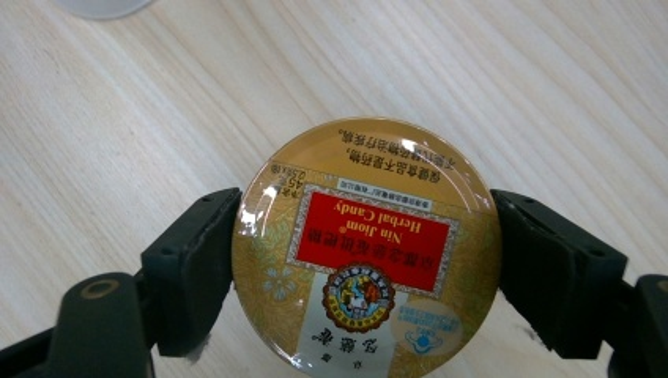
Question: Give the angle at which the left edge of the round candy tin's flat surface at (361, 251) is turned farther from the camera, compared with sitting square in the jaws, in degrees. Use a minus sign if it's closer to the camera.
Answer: -1

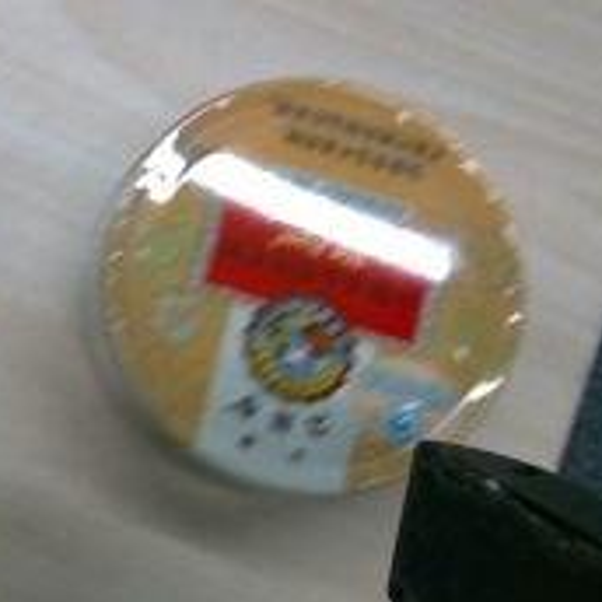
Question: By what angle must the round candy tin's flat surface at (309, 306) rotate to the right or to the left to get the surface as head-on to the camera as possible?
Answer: Turn it left by 18 degrees.

